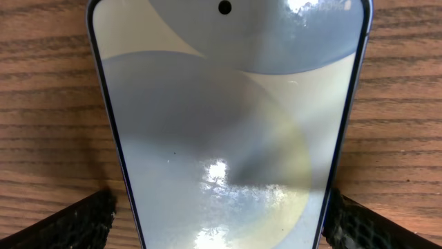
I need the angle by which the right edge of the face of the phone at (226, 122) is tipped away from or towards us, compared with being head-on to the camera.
0 degrees

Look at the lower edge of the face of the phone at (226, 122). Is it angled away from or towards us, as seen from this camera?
away

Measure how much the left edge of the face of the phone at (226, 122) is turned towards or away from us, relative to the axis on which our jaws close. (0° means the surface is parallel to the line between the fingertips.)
away by 1 degree

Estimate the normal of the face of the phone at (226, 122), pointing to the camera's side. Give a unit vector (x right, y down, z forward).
x=-0.03, y=0.42, z=-0.91

